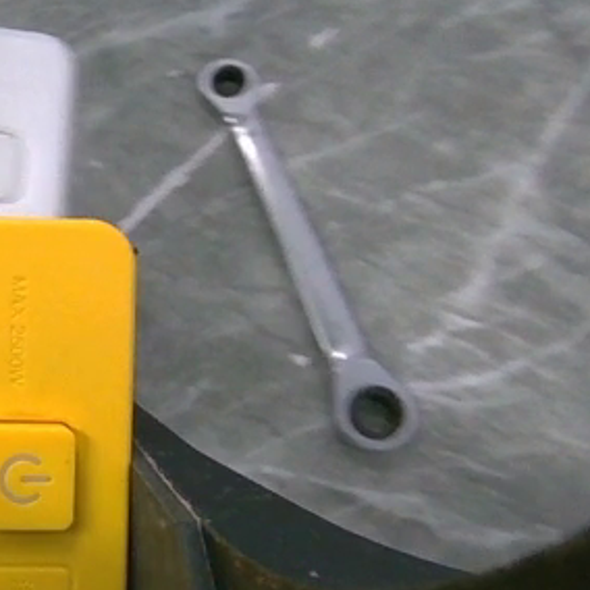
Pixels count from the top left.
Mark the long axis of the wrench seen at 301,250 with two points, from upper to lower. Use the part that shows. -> 218,59 and 387,451
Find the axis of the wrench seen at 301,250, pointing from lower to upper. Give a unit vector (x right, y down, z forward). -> (-0.35, -0.89, 0.29)
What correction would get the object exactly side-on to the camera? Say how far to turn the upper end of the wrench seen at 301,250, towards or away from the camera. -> Turn it towards the camera by 20°
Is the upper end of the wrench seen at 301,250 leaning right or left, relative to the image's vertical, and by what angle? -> Left by 23°
